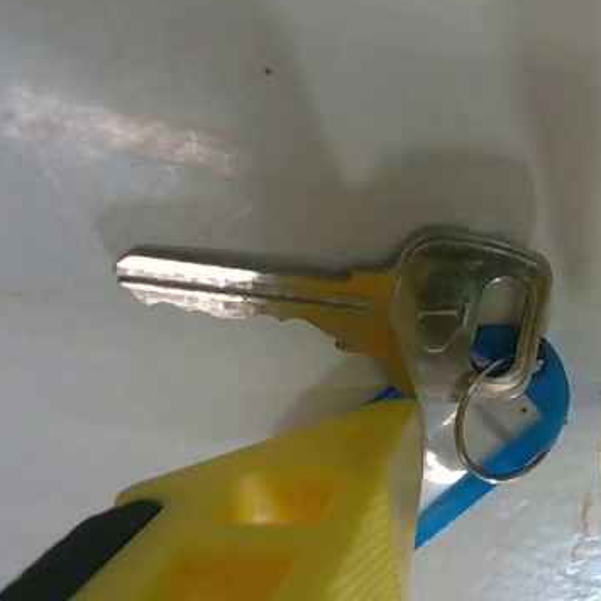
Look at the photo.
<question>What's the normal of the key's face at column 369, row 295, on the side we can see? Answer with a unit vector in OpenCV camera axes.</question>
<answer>x=-0.24, y=0.51, z=-0.83</answer>
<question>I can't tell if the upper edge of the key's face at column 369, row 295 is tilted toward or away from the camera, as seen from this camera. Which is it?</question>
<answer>toward the camera</answer>
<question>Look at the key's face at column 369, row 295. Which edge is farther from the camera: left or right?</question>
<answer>the left edge</answer>
